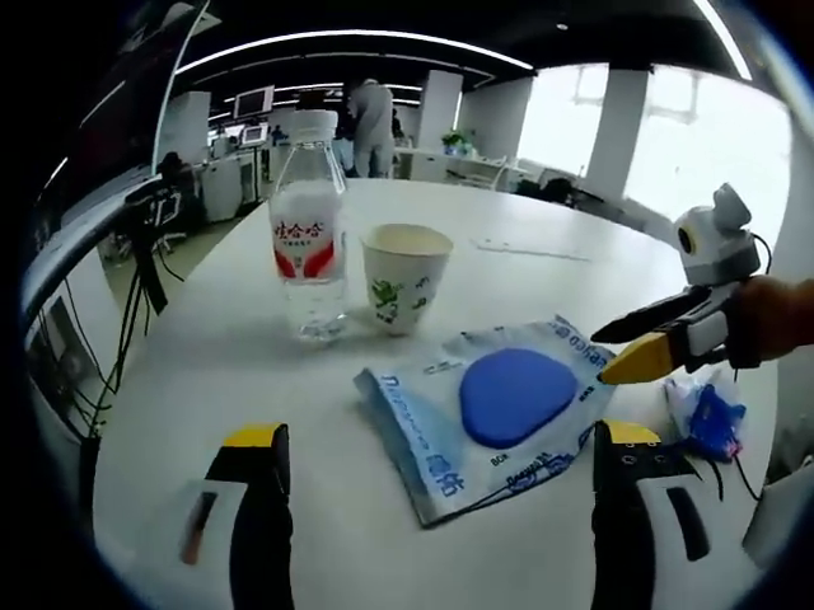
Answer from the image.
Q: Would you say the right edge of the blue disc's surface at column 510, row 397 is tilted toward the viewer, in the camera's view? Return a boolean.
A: false
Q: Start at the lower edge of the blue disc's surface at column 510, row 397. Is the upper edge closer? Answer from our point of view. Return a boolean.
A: false
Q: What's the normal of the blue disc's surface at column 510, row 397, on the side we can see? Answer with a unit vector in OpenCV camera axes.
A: x=0.10, y=-0.79, z=-0.60
